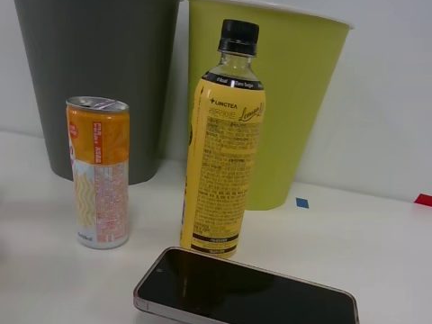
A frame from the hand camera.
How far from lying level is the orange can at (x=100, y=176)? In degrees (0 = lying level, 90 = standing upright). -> 89°
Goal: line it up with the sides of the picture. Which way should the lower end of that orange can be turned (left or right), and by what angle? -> turn it left by 2°
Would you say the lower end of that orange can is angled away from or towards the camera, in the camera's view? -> away
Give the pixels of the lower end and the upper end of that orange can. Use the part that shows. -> (x=103, y=248) and (x=97, y=97)
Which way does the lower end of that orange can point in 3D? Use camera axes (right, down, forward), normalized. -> (-0.14, 0.96, 0.26)
